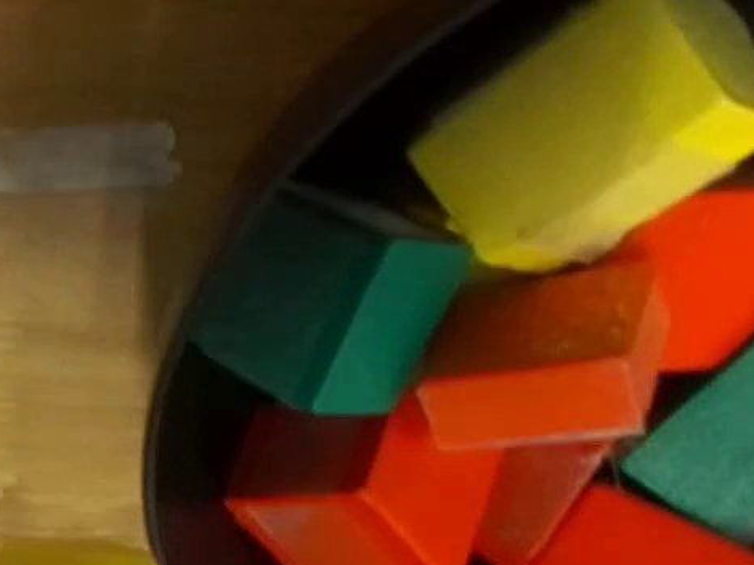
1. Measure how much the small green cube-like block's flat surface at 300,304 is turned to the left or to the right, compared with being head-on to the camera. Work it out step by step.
Normal (right, down, forward): x=-0.34, y=-0.13, z=-0.93
Result: 23 degrees left
